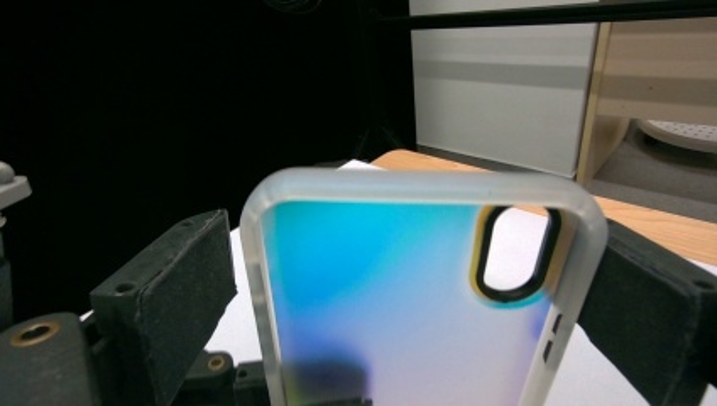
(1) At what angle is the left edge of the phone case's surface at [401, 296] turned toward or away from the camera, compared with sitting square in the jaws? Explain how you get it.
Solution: Normal (right, down, forward): (0.01, 0.43, -0.90)
Line between the fingertips: (1.00, 0.01, 0.01)
Result: 0 degrees
